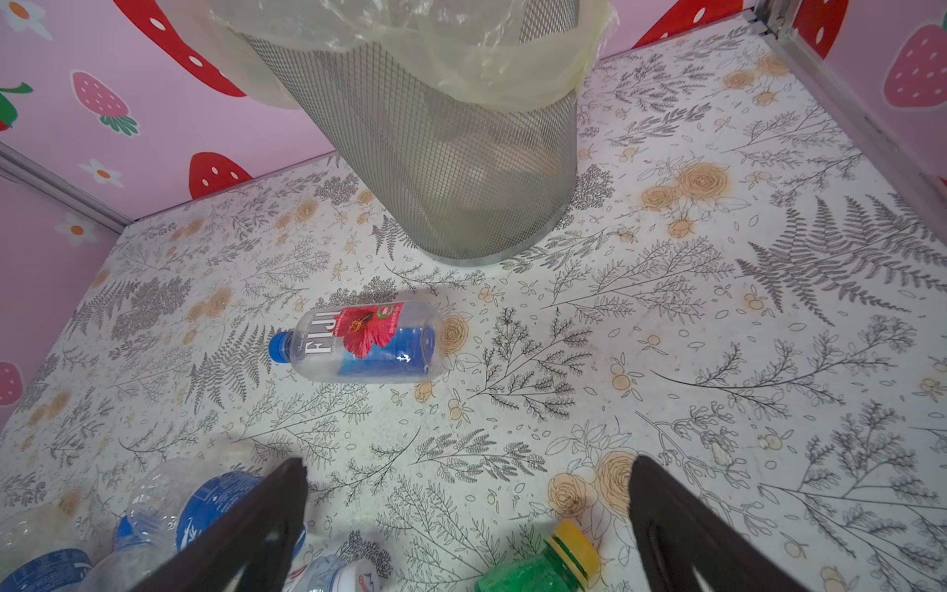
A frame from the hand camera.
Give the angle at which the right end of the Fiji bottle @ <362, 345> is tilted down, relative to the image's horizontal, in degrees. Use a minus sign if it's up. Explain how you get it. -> Ends: right <442, 341>; left <268, 350>
Result: -3
